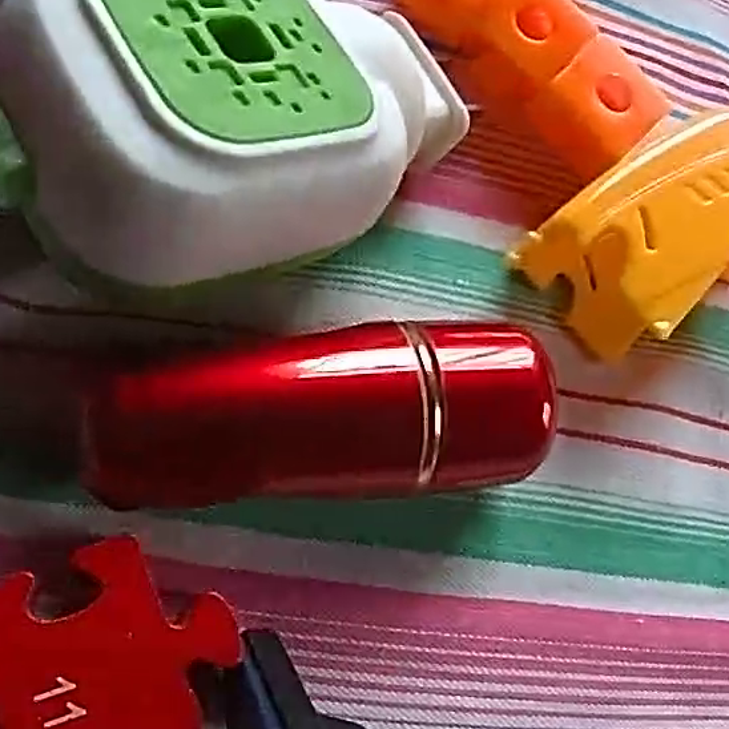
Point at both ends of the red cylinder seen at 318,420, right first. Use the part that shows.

554,394 and 79,445

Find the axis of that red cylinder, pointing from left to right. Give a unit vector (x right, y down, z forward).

x=0.96, y=-0.10, z=0.28

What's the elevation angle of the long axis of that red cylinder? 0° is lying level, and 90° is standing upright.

3 degrees.

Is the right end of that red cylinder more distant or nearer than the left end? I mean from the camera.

More distant.

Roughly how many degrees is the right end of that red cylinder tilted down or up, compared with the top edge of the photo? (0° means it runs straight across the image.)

6 degrees up.

